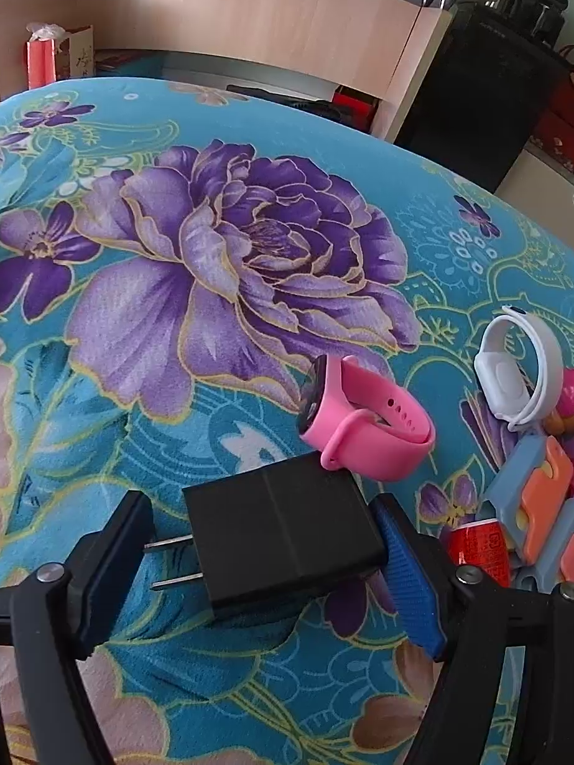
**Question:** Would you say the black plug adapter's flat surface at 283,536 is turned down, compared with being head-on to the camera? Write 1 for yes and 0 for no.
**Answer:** 0

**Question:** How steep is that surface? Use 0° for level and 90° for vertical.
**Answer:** 18°.

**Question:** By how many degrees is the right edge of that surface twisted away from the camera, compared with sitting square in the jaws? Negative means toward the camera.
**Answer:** -4

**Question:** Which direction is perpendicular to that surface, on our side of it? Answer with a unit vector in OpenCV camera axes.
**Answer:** [0.01, -0.62, -0.79]

